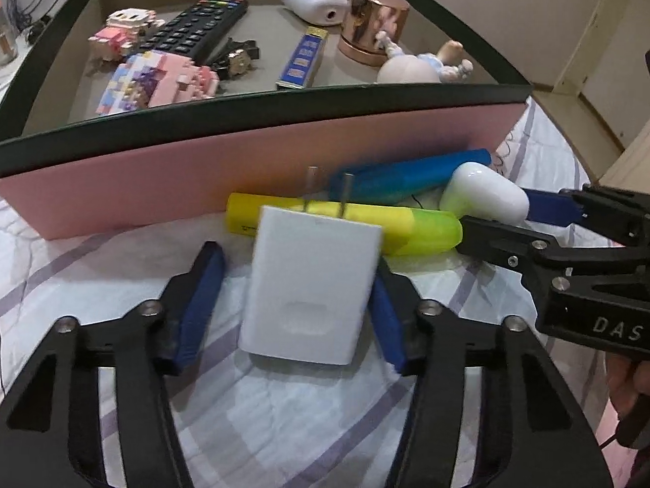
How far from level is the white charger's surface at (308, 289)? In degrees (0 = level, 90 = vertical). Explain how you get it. Normal (right, down, forward): [0.15, 0.14, -0.98]
Up: [0.23, -0.40, -0.89]
Result: 32°
